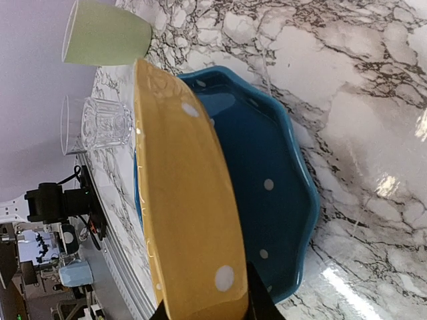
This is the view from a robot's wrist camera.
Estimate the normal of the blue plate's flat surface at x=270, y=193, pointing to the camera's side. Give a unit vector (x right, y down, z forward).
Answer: [-0.74, 0.05, -0.67]
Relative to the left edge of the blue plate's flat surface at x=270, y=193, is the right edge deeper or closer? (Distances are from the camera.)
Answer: Closer
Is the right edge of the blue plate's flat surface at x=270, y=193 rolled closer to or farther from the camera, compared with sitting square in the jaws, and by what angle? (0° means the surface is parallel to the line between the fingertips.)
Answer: 49 deg closer
